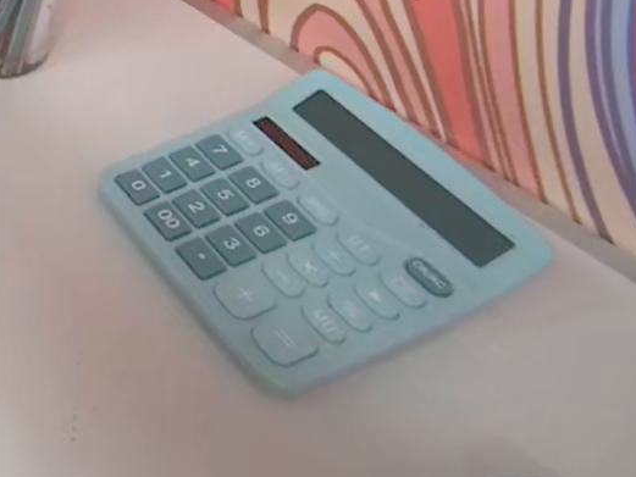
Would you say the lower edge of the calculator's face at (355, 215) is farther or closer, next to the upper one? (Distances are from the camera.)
closer
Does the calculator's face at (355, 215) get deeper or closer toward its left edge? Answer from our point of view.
closer
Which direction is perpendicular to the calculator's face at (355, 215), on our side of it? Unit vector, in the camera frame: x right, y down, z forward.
x=0.22, y=-0.53, z=-0.82
